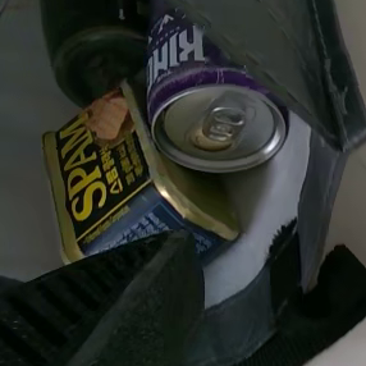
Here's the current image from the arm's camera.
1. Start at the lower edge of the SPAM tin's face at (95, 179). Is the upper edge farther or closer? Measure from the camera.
farther
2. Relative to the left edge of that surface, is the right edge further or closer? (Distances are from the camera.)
closer
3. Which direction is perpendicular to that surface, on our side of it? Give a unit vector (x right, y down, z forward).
[-0.65, -0.42, -0.63]
